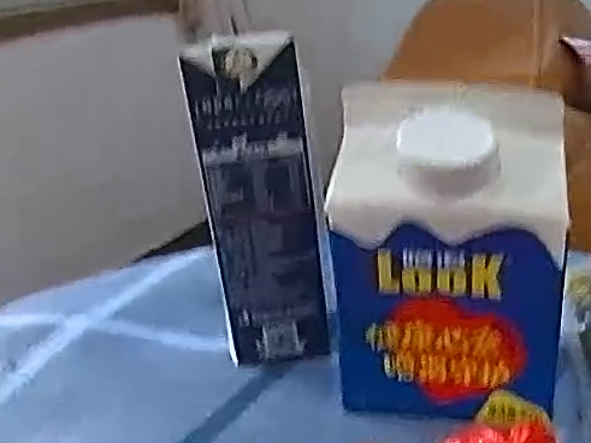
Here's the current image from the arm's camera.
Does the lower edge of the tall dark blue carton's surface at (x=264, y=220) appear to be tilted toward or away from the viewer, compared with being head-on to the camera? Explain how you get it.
Normal (right, down, forward): [0.03, 0.26, -0.96]
Result: away from the viewer

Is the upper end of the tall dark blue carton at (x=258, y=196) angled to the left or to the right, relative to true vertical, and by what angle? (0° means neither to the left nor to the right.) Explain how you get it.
Ends: upper (x=237, y=33); lower (x=279, y=363)
Axis, lower to upper (right, down, forward): [-0.09, -0.96, -0.26]
Up: [-0.10, -0.96, -0.26]
Result: to the right by 1°

